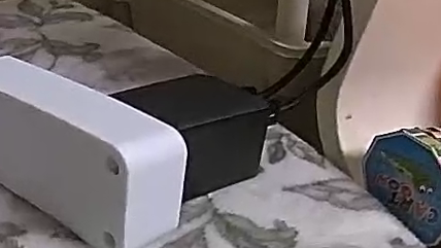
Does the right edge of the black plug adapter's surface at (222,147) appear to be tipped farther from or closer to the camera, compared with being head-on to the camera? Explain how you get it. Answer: Normal (right, down, forward): x=0.71, y=0.38, z=-0.60
Result: farther from the camera
